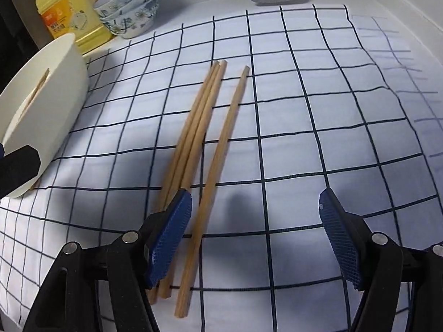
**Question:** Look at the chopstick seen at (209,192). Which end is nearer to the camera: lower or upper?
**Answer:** the lower end

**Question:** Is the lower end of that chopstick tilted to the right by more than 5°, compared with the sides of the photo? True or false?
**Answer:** false

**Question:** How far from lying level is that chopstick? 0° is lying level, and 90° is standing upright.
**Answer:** 0°

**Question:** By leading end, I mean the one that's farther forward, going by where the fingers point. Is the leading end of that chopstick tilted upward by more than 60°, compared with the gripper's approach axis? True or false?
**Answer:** false

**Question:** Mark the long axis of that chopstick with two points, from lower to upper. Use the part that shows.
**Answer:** (178,317) and (247,66)

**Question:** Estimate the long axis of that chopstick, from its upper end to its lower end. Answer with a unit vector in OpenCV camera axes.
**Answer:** [-0.25, 0.88, -0.40]

